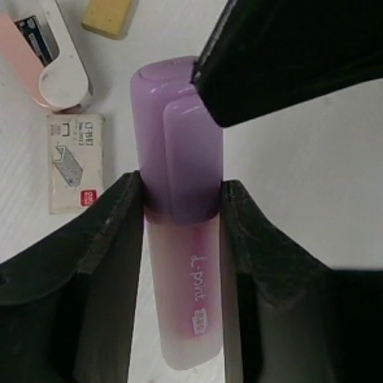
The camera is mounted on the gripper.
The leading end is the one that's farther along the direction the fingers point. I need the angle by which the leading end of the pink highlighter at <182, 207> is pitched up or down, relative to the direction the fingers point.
74 degrees up.
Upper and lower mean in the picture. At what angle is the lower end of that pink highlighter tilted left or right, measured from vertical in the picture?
5 degrees right.
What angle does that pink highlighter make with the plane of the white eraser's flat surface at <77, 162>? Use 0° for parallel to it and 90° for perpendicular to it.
39 degrees.
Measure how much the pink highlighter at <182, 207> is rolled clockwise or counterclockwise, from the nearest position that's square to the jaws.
3 degrees counterclockwise.
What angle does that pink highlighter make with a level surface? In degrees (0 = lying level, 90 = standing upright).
40 degrees.
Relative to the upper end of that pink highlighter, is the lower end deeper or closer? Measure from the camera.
Deeper.
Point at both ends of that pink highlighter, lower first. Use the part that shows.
<197, 367> and <168, 59>
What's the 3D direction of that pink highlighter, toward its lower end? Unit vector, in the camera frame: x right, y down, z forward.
x=0.06, y=0.75, z=0.66
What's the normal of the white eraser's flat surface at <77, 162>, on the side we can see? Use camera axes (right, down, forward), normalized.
x=0.14, y=0.01, z=-0.99
